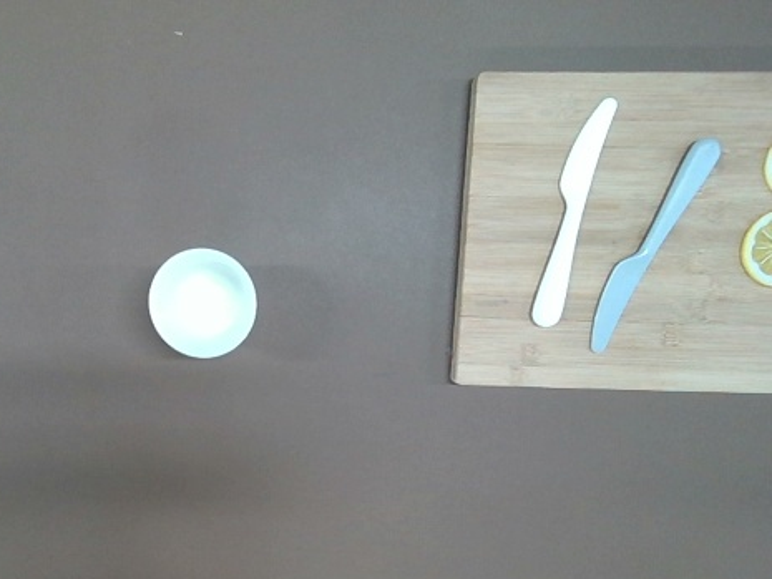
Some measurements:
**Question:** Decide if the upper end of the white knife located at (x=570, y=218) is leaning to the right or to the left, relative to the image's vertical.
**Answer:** to the right

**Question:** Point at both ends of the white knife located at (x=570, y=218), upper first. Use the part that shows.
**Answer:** (x=598, y=98) and (x=545, y=326)

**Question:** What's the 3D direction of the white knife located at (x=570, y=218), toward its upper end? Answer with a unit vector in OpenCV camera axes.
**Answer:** (0.17, -0.99, 0.02)

